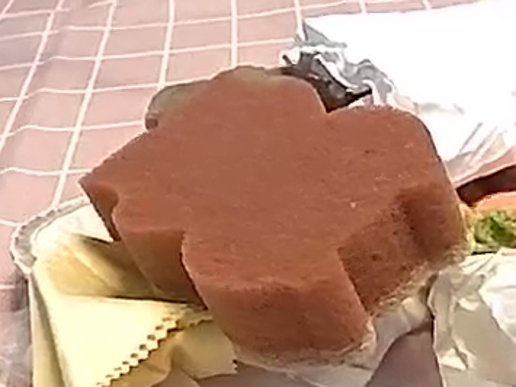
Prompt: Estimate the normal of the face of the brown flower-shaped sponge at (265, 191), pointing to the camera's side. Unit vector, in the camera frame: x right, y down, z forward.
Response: (-0.38, -0.76, -0.52)

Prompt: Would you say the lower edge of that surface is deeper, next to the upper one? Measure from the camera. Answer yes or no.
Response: no

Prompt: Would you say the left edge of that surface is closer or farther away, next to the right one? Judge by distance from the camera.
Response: farther away

